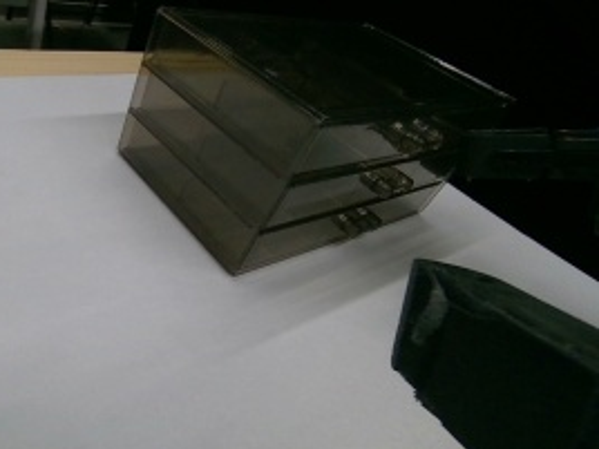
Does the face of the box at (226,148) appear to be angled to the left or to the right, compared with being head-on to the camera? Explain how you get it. Normal (right, down, forward): (-0.57, 0.16, -0.81)
Result: to the left
